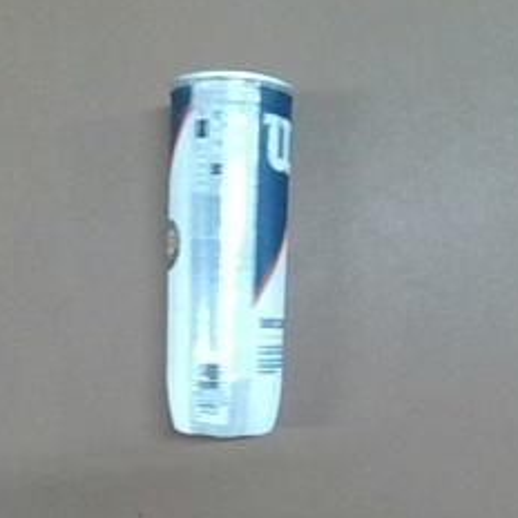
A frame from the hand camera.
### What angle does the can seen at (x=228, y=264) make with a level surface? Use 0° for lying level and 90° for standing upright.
3°

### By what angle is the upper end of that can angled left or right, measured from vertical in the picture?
0°

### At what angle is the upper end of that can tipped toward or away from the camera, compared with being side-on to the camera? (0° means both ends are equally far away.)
0°

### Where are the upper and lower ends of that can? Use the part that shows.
(x=228, y=73) and (x=228, y=436)

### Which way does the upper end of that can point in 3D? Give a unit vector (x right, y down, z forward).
x=0.01, y=-1.00, z=0.01

